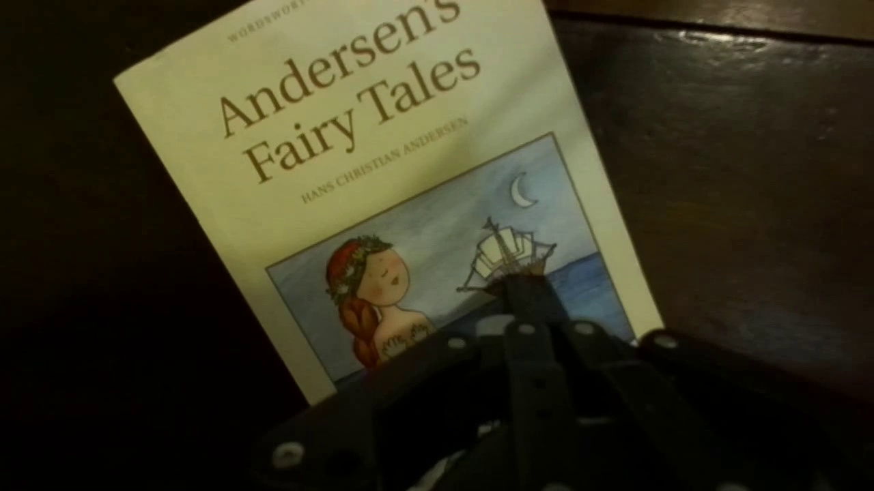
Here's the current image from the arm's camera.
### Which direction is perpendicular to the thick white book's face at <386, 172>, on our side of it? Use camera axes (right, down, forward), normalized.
x=-0.02, y=0.22, z=-0.98

